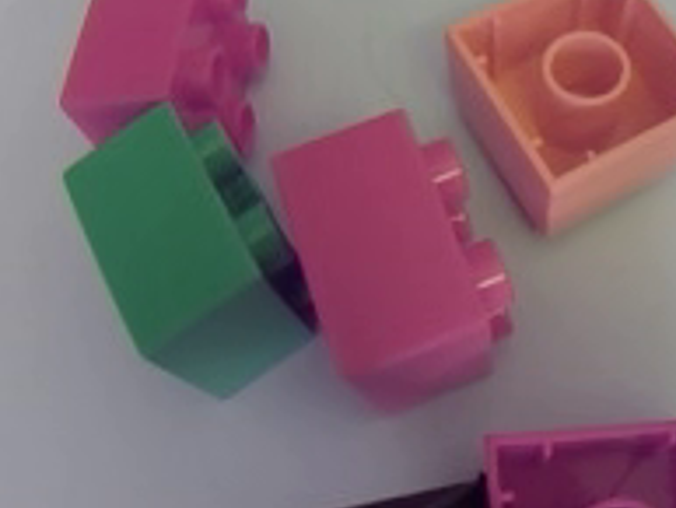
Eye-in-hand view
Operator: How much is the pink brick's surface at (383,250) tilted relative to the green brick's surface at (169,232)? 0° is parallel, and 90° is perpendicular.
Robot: 1 deg
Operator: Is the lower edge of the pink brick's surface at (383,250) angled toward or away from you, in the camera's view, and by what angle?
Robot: 19 deg toward
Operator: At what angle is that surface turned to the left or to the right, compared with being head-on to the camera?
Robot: 8 deg left
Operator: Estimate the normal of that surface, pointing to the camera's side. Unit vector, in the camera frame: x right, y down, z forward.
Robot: (-0.19, -0.33, -0.93)
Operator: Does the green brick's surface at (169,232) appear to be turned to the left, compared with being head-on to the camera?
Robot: yes
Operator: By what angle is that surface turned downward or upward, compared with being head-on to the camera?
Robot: 23 deg up
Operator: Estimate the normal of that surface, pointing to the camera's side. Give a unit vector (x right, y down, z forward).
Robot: (-0.19, -0.34, -0.92)
